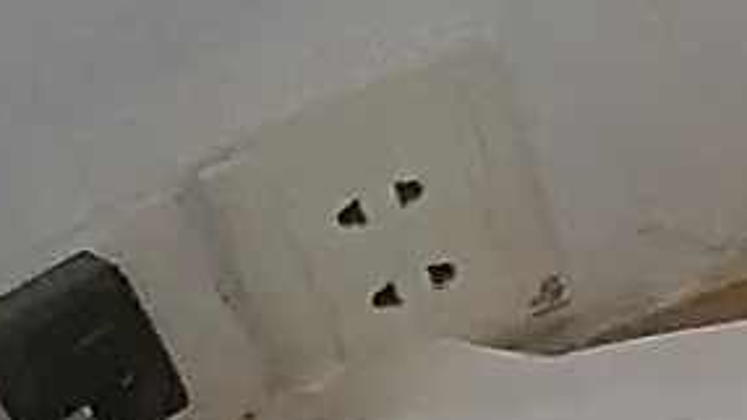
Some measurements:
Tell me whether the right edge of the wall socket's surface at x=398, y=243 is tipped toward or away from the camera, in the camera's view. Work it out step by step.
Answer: Normal (right, down, forward): [0.28, 0.01, -0.96]
Result: Away.
